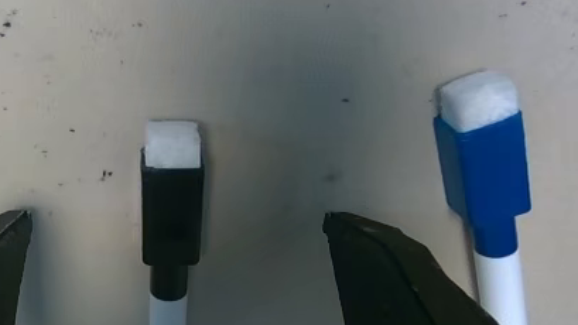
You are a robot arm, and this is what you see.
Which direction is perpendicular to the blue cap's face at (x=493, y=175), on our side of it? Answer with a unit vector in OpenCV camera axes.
x=0.17, y=0.44, z=-0.88

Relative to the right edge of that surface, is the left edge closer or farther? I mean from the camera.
Closer

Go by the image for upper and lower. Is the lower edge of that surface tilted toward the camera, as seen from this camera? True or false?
False

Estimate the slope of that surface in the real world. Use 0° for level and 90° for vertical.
4 degrees

